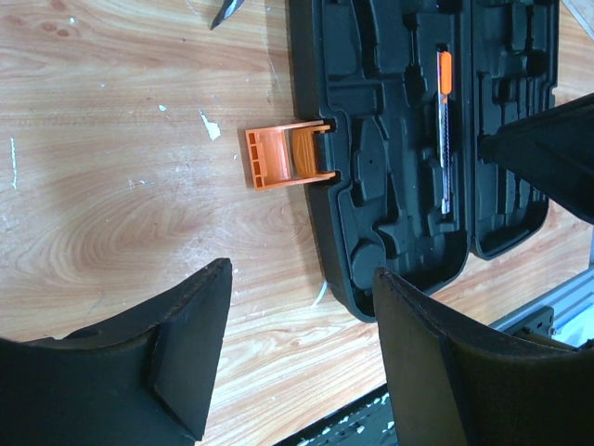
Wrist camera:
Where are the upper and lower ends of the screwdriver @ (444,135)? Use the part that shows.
(441,50) and (447,215)
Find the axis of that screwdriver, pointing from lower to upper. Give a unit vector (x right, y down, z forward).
[-0.16, -0.94, -0.31]
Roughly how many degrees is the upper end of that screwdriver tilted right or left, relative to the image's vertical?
left by 2°
